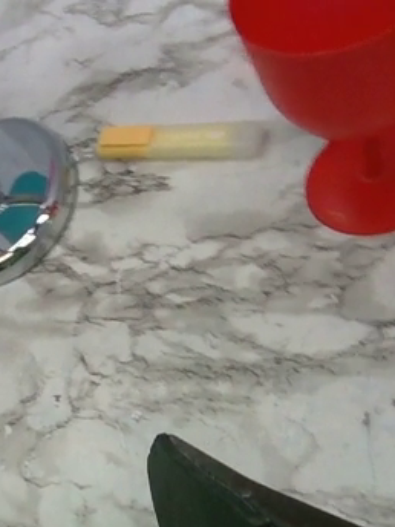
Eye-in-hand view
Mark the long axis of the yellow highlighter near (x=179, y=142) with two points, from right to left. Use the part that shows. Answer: (x=267, y=139) and (x=97, y=144)
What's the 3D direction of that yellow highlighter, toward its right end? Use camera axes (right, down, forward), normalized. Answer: x=0.96, y=0.10, z=-0.27
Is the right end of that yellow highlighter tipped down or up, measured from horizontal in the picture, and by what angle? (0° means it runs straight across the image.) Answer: up by 2 degrees
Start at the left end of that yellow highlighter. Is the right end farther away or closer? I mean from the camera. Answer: closer
